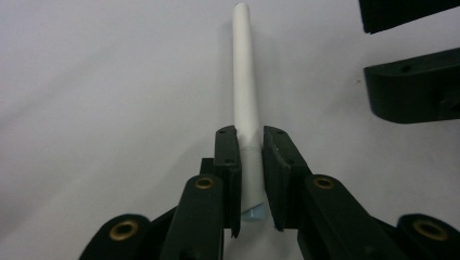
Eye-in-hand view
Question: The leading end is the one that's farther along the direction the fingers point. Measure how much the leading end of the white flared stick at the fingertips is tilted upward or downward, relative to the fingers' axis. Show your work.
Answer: Ends: upper (238,3); lower (255,220)
Axis, lower to upper (right, down, forward): (-0.02, -0.84, 0.53)
Fingers: (0.00, -0.30, 0.95)
Result: Up by 40°

